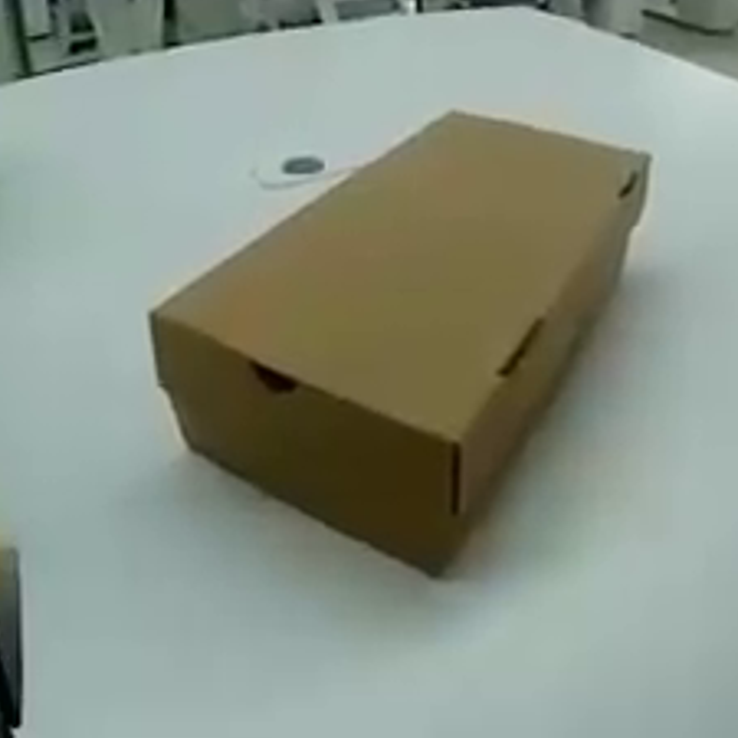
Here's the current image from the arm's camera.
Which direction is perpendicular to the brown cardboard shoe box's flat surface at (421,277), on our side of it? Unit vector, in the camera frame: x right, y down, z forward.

(-0.04, -0.76, -0.65)

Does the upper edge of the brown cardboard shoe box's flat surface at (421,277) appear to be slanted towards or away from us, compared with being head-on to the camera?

Away from us

